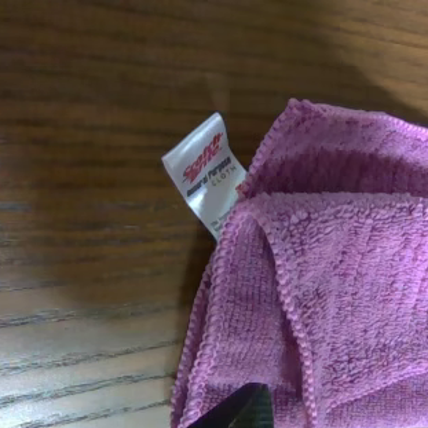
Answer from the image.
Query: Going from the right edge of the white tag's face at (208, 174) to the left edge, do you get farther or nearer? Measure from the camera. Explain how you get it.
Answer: Normal (right, down, forward): x=0.20, y=0.09, z=-0.97
Result: nearer
